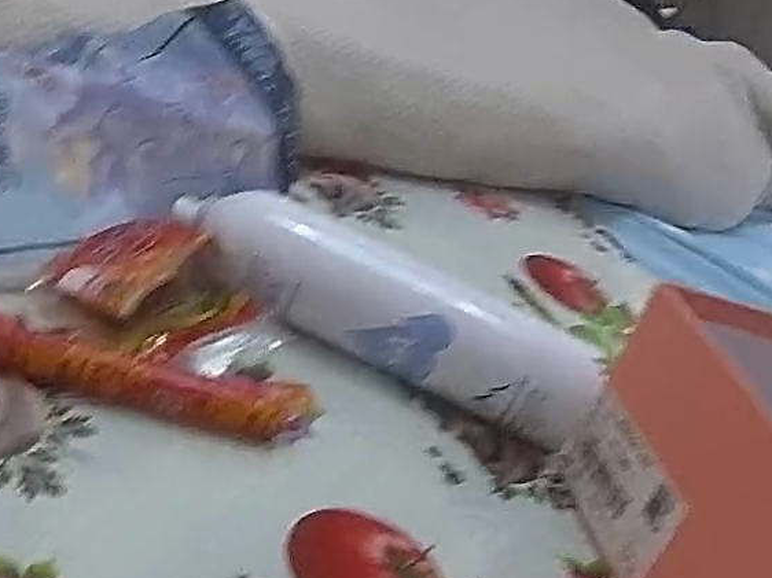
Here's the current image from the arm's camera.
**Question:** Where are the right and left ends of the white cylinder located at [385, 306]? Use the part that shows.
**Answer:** [584, 423] and [181, 196]

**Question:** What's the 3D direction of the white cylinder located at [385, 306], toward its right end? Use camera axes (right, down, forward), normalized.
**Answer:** [0.87, 0.48, -0.03]

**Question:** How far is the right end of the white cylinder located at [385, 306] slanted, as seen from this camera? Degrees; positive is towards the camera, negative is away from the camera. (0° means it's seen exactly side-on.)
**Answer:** 2

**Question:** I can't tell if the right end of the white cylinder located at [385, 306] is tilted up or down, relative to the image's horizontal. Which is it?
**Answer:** down

